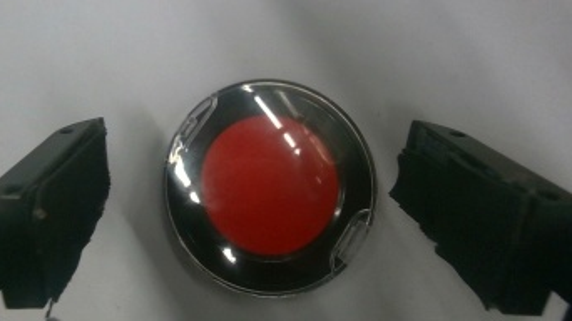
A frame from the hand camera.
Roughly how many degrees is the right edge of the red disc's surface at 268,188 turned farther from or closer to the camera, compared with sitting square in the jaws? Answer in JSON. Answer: {"direction": "closer", "degrees": 1}
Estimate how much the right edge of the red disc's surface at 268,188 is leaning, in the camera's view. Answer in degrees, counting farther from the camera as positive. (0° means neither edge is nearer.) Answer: 7
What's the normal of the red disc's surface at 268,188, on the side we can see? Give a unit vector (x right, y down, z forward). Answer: x=0.17, y=-0.06, z=-0.98
